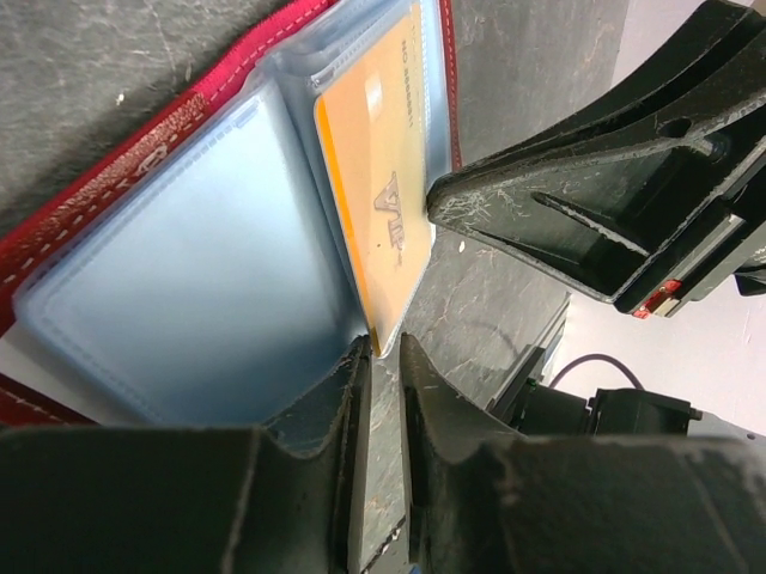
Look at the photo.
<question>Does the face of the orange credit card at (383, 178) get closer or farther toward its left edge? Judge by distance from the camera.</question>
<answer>closer</answer>
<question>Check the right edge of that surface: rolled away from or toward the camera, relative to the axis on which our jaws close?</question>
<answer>away</answer>
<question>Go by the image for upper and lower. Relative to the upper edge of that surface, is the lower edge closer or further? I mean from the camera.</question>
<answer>further</answer>
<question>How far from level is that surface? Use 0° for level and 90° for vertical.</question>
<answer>6 deg</answer>
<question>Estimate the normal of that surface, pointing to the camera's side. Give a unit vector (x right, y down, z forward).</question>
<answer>[0.91, 0.19, -0.37]</answer>
